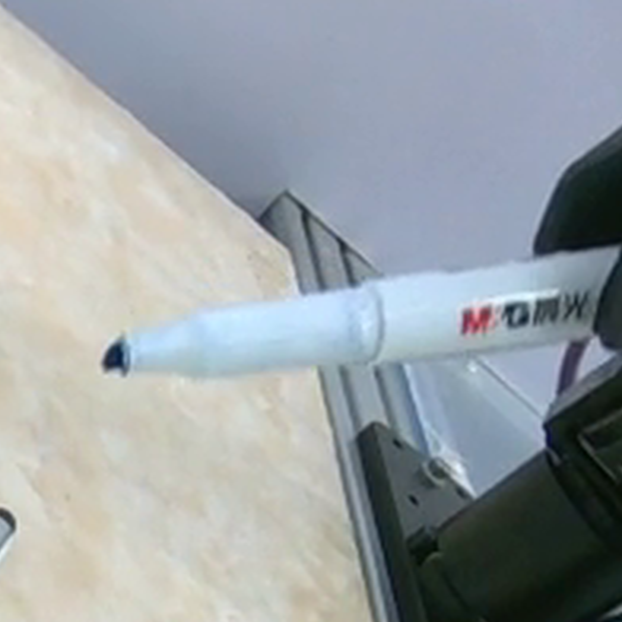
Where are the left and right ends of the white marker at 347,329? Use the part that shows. 105,360 and 618,294
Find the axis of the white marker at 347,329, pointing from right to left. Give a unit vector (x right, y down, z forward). x=-0.95, y=0.09, z=-0.29
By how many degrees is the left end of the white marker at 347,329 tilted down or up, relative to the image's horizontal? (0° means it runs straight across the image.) down by 7 degrees
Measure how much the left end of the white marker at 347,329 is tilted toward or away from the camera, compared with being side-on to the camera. toward by 19 degrees
